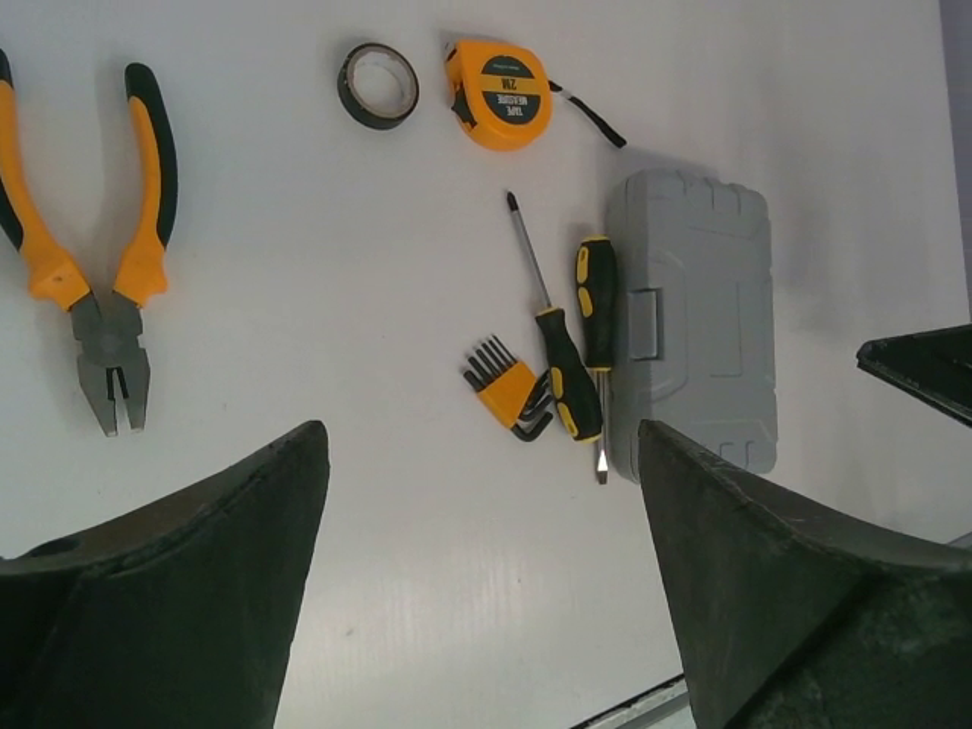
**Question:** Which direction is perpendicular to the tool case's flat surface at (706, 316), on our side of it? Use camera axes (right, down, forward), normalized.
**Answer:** x=0.47, y=-0.05, z=-0.88

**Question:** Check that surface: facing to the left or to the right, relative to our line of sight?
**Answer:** To the right

